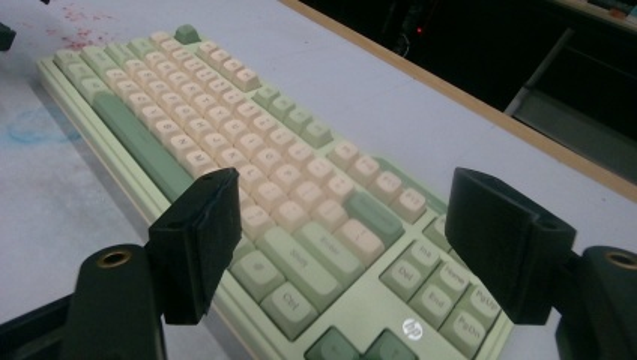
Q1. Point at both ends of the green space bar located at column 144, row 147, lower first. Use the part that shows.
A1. column 183, row 194 and column 99, row 94

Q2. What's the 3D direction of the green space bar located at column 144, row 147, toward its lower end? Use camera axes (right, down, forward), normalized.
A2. (0.70, 0.59, -0.41)

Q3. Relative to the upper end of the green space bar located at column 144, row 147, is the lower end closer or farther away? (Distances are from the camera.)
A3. closer

